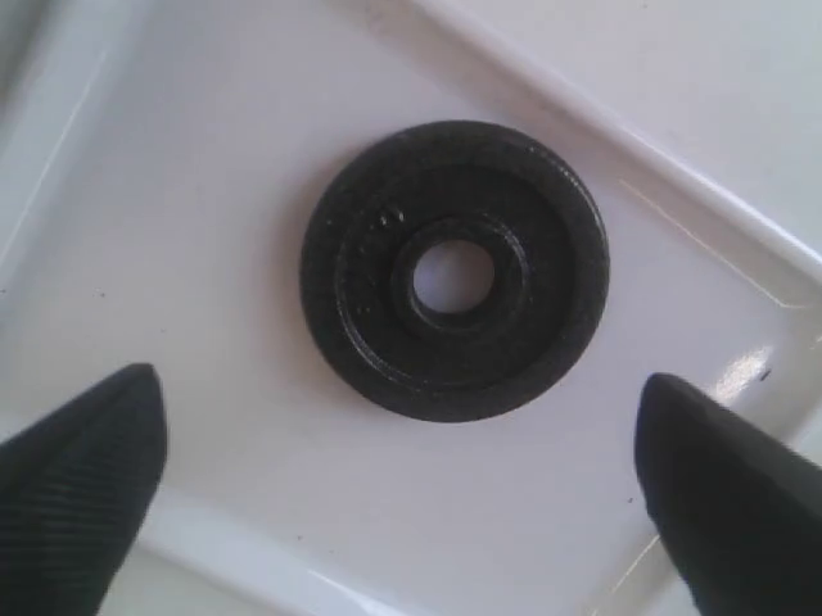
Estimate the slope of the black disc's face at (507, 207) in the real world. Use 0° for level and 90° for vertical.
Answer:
1 degree
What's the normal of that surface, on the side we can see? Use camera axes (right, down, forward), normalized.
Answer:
(0.04, 0.25, -0.97)
